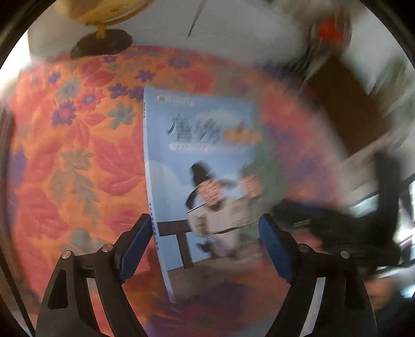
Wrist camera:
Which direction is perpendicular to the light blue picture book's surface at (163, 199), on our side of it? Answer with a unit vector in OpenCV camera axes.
[0.40, -0.38, -0.83]

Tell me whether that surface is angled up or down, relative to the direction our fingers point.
Up.

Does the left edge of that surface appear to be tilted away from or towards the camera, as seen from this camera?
Towards the camera.

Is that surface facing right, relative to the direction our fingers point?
Yes.

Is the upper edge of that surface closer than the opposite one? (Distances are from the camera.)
No.

